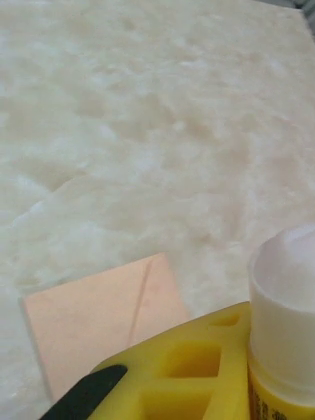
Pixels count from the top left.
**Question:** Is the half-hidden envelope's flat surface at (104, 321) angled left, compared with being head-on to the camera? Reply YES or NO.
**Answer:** NO

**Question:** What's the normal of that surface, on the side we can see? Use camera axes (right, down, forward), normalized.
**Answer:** x=0.40, y=-0.35, z=-0.85

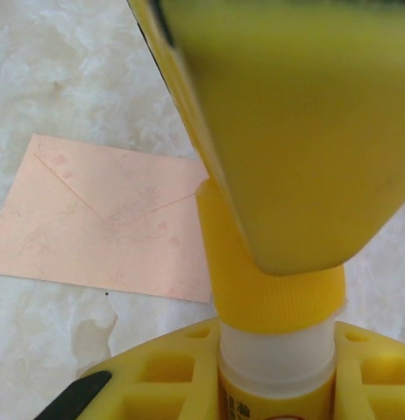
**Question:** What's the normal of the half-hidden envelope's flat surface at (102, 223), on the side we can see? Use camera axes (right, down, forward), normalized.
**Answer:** x=-0.05, y=-0.36, z=-0.93

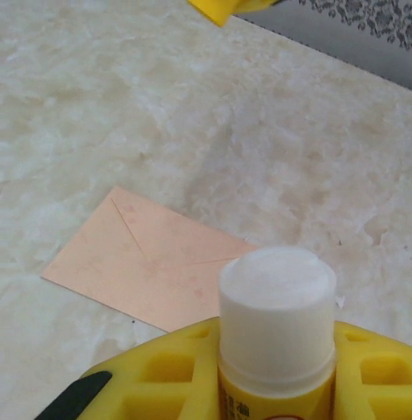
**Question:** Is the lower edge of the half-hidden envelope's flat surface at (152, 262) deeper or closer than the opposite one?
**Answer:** Closer.

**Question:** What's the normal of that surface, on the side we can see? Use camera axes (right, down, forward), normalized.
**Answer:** x=0.09, y=-0.56, z=-0.82

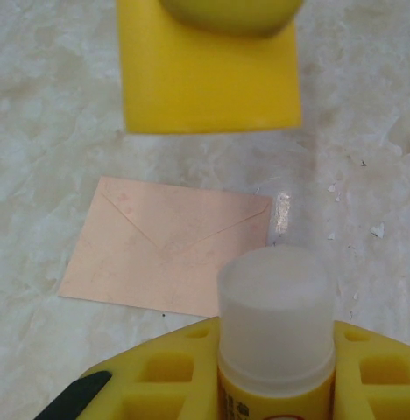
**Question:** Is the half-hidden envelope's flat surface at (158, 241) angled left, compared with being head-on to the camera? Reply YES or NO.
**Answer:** YES

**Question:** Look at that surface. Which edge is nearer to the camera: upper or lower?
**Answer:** Lower.

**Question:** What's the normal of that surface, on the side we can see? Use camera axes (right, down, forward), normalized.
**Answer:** x=-0.16, y=-0.42, z=-0.90

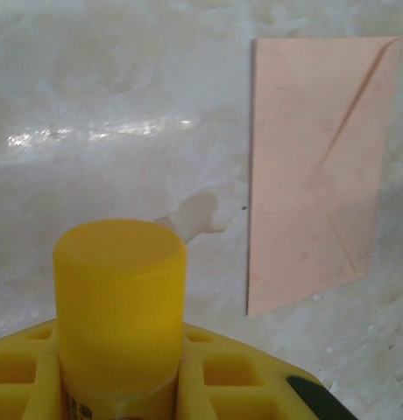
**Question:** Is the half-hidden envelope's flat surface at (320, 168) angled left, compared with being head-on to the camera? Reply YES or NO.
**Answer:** NO

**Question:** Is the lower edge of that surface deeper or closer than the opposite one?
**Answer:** Deeper.

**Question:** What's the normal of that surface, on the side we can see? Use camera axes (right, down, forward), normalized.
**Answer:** x=0.58, y=0.22, z=-0.79

